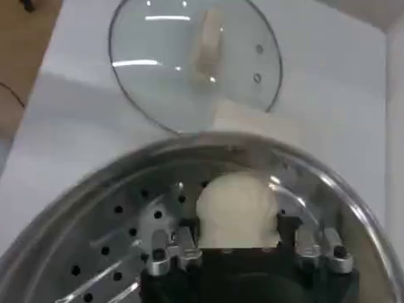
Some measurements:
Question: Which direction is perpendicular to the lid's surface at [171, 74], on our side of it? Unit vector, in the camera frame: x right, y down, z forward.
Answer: x=0.18, y=-0.27, z=-0.94

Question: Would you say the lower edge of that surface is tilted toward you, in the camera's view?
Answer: yes

